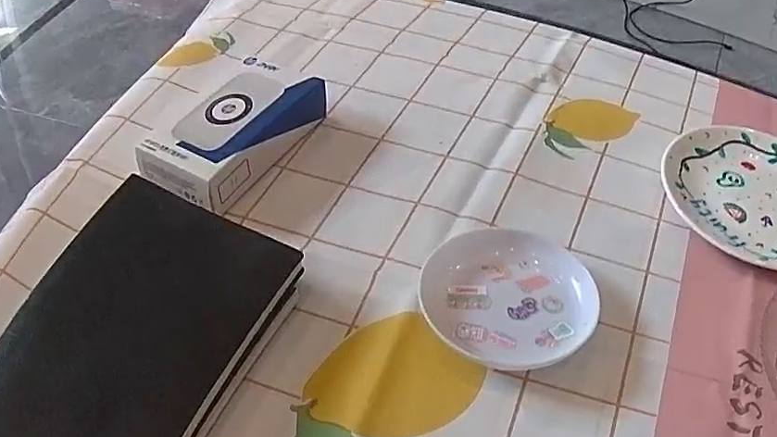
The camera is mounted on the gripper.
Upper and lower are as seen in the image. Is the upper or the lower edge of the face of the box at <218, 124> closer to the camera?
The lower edge.
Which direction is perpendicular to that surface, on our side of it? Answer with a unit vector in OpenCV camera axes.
[-0.01, -0.71, -0.70]
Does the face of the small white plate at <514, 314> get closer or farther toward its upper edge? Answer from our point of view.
Farther.
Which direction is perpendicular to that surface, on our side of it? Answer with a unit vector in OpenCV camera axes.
[0.02, -0.74, -0.67]
